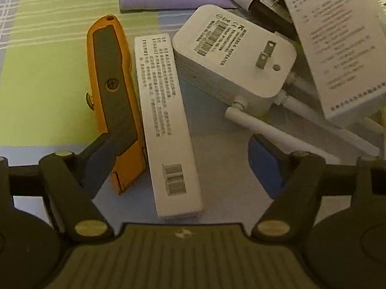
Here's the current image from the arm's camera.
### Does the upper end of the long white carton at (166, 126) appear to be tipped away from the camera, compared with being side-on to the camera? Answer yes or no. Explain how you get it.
Ends: upper (153, 34); lower (180, 217)
Axis, lower to upper (right, down, forward): [-0.17, -0.94, 0.30]
Result: Yes.

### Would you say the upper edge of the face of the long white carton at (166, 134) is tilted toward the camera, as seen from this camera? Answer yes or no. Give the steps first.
Normal (right, down, forward): [0.06, -0.31, -0.95]
Result: No.

